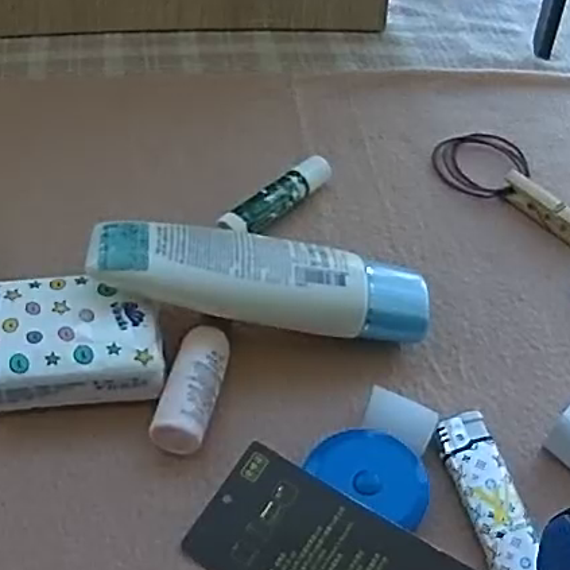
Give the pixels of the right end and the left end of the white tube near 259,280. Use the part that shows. 430,313 and 88,246
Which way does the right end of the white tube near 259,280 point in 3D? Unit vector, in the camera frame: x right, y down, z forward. (0.96, 0.19, 0.18)
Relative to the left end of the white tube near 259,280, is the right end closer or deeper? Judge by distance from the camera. deeper
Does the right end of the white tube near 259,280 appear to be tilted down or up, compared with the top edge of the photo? down
